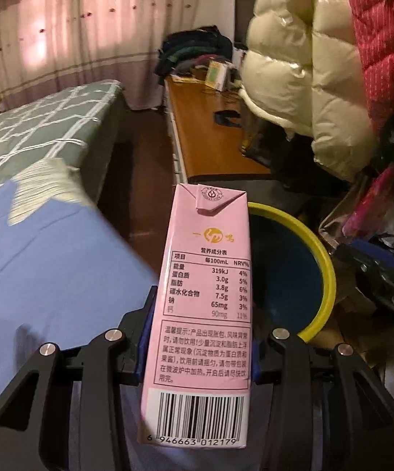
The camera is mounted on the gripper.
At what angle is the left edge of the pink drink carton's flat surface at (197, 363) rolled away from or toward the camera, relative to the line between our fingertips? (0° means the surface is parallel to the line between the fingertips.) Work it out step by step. Normal (right, down, forward): [0.06, -0.63, -0.78]
Line between the fingertips: [1.00, 0.01, 0.03]
Result: 2° toward the camera
